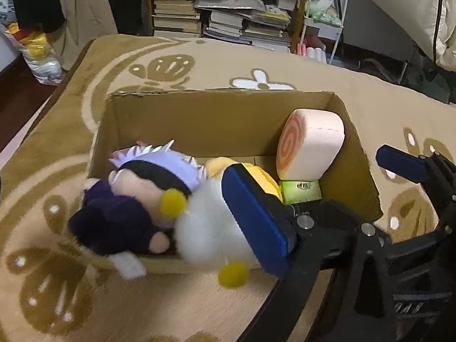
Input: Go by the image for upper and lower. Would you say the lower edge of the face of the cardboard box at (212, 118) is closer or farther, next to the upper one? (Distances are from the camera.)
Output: farther
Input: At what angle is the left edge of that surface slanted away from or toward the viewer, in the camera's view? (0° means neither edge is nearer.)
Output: toward by 12 degrees
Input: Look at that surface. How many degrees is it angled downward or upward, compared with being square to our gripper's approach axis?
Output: down by 27 degrees
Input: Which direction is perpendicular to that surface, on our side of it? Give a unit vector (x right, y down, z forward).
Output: [0.15, 0.86, -0.49]
